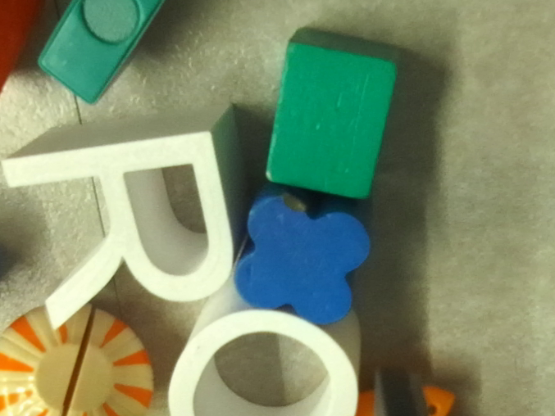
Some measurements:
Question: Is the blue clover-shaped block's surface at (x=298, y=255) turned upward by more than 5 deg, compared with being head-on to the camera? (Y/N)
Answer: N

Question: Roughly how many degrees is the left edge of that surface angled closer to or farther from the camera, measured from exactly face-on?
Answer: farther from the camera by 7 deg

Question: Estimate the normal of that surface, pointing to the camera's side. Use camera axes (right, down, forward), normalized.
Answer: x=-0.13, y=0.30, z=-0.94

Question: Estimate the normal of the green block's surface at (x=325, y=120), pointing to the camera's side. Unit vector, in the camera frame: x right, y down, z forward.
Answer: x=-0.14, y=0.28, z=-0.95

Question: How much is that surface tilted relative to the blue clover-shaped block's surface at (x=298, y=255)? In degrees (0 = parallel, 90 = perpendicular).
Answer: 1 deg

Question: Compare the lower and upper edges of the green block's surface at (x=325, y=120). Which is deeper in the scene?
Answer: the lower edge

